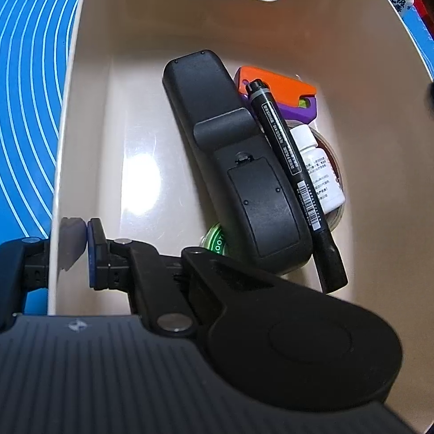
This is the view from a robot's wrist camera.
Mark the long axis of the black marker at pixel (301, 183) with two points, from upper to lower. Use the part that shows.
(251, 82) and (337, 289)
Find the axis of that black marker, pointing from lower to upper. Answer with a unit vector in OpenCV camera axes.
(-0.35, -0.93, 0.13)
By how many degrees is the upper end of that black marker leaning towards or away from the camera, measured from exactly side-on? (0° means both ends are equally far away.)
8° away
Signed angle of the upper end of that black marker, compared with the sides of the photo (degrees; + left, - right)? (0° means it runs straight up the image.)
23
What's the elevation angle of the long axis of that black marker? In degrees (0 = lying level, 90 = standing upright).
3°
